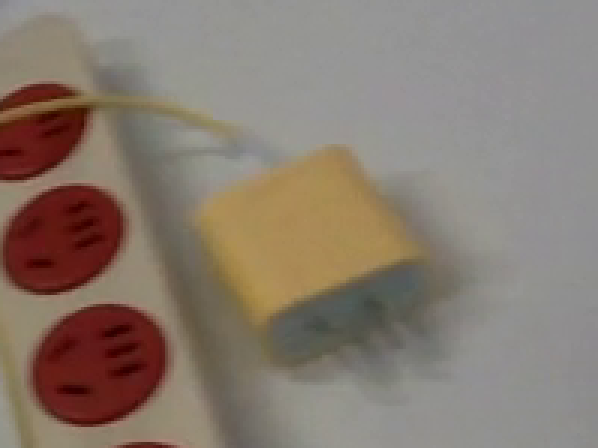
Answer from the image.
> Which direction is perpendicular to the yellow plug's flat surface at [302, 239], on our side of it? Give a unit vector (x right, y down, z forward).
(-0.15, -0.58, -0.80)
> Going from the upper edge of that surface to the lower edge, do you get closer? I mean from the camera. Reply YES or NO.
YES
